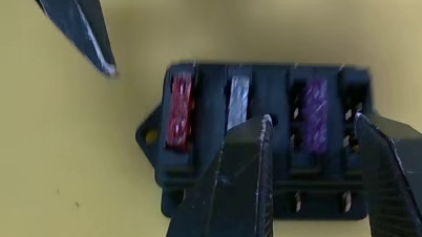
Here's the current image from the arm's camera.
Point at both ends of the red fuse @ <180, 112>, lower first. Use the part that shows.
<177, 150> and <184, 74>
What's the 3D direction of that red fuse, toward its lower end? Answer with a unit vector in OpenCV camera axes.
(-0.07, 0.99, -0.14)
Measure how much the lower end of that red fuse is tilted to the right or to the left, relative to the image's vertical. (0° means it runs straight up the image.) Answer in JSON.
{"direction": "left", "degrees": 5}
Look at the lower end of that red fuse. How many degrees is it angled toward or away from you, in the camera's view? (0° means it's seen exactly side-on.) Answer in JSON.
{"direction": "toward", "degrees": 9}
